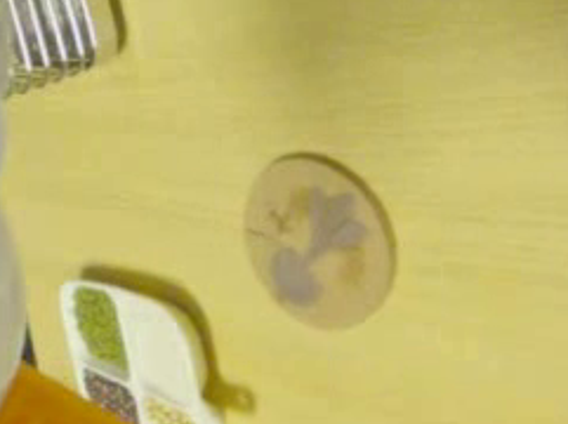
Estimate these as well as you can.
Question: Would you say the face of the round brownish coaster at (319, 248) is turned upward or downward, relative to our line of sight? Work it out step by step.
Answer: Normal (right, down, forward): x=-0.69, y=0.39, z=-0.61
Result: down

